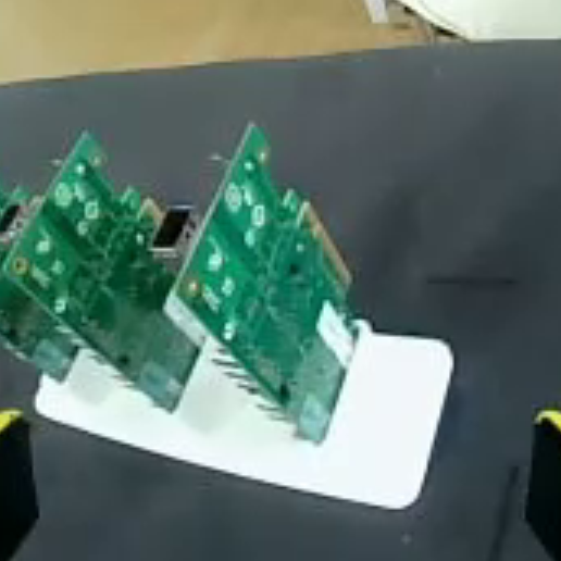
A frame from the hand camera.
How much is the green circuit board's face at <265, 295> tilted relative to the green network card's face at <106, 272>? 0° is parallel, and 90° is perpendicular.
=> 2°.
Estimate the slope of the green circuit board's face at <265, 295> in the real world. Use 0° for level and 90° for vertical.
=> 89°.
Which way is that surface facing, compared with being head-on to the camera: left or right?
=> Right.
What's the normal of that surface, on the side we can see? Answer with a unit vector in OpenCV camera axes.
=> x=0.86, y=0.10, z=-0.51
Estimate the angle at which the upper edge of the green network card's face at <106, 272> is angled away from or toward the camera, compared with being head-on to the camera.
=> Toward the camera by 7°.
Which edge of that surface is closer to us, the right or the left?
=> The left edge.
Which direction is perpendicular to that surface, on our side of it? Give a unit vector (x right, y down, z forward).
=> x=0.84, y=0.08, z=-0.54
